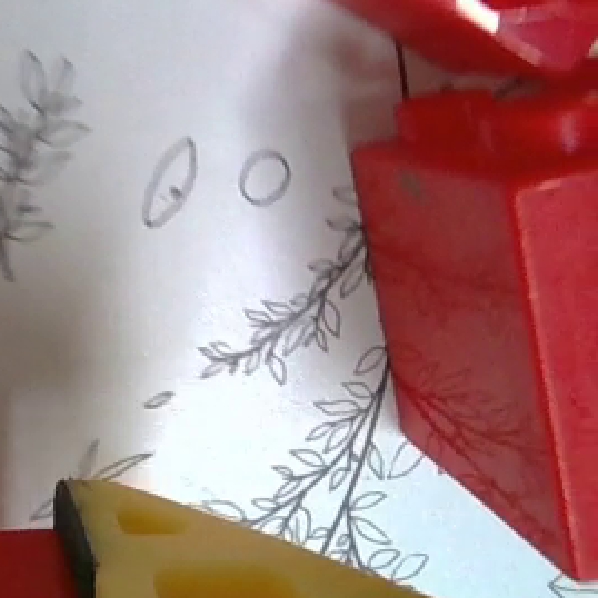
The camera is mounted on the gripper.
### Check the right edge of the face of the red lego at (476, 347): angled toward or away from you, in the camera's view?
toward me

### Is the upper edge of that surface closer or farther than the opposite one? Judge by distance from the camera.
closer

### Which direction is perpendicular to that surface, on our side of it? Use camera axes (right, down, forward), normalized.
[-0.92, 0.25, -0.30]

